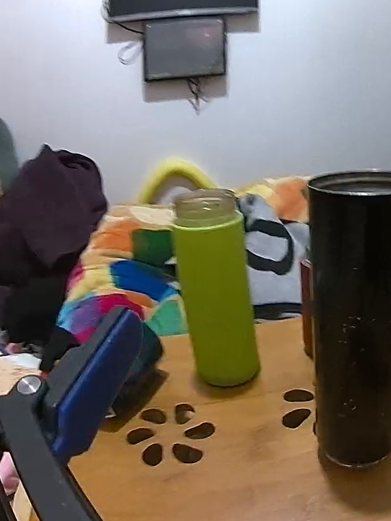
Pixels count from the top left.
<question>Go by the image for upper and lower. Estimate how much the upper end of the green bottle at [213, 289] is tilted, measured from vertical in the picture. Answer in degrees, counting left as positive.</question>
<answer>8</answer>
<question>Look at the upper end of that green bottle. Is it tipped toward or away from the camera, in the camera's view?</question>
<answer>Toward the camera</answer>
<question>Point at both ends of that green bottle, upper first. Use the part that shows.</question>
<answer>[202, 189] and [229, 388]</answer>
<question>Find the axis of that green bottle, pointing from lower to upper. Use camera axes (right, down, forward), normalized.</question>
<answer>(-0.12, -0.93, -0.34)</answer>
